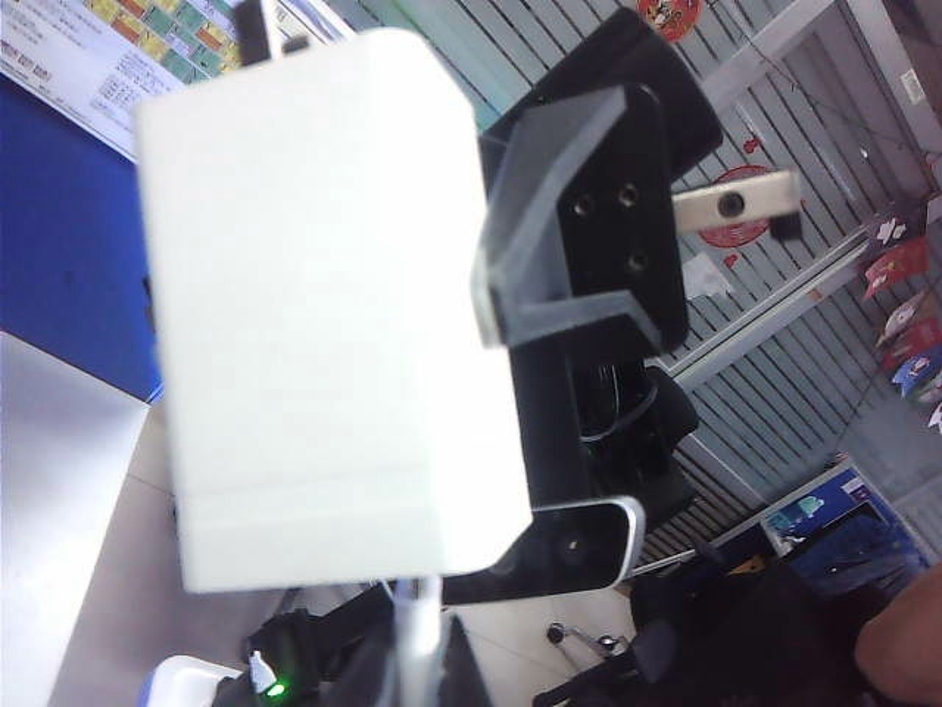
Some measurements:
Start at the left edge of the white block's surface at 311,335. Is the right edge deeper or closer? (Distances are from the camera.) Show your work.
Normal (right, down, forward): x=-0.28, y=-0.06, z=-0.96
Result: closer
